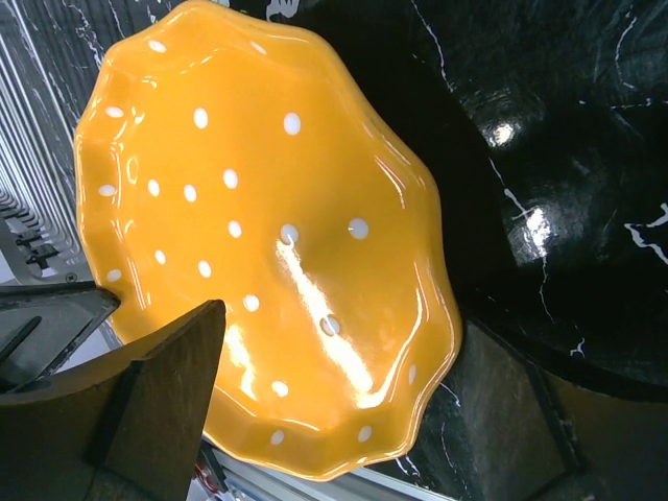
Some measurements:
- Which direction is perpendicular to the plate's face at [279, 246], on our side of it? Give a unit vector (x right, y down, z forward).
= (-0.56, 0.30, -0.77)
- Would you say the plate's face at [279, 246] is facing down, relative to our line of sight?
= yes
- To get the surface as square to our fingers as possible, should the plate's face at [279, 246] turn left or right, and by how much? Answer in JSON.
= {"turn": "right", "degrees": 37}
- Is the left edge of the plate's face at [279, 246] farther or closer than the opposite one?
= farther
